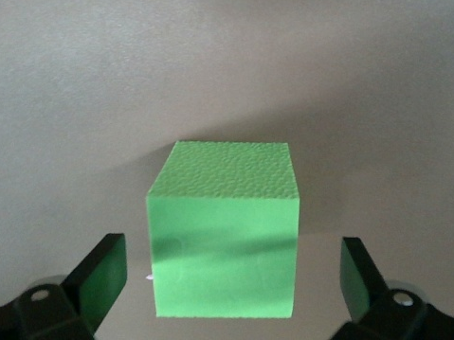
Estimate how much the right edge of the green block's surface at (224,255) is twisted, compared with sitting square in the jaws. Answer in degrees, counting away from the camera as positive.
1
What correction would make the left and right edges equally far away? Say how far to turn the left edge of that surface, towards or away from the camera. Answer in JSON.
{"turn": "towards", "degrees": 4}
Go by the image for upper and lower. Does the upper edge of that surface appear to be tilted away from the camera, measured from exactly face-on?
No
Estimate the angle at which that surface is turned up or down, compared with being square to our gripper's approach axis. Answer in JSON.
{"direction": "down", "degrees": 9}
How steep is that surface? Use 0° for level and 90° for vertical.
1°
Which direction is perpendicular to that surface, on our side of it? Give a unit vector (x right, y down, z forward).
(-0.06, 0.39, -0.92)
